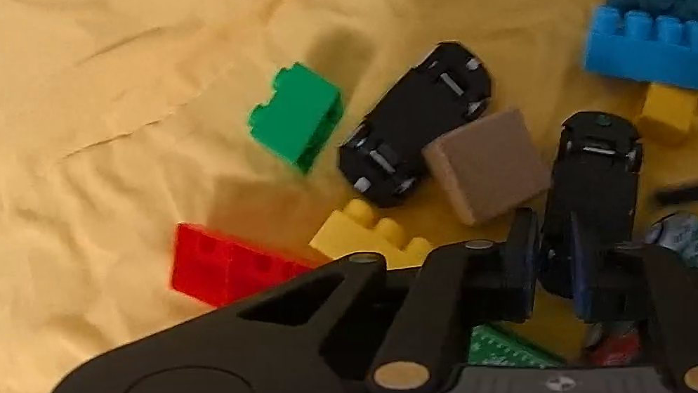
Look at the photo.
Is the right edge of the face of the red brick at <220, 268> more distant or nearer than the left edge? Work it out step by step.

Normal (right, down, forward): (-0.24, -0.15, -0.96)
Result: nearer

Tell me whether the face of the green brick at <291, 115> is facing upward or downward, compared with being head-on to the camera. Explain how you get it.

Normal (right, down, forward): (-0.10, -0.15, -0.98)
Result: up

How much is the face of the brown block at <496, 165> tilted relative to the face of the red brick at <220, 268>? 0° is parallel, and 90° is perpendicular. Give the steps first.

Normal (right, down, forward): (0.02, -0.05, -1.00)
Other normal: (-0.24, -0.15, -0.96)
Result: 16 degrees

